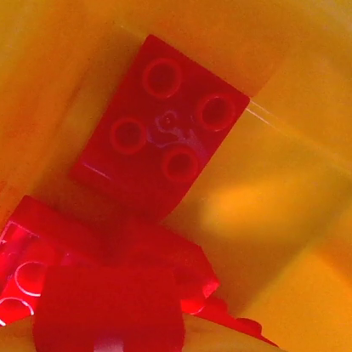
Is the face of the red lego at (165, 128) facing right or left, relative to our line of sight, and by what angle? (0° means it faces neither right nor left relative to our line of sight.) 8 deg right.
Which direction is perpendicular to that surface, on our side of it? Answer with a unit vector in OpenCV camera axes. x=0.17, y=0.24, z=-0.96
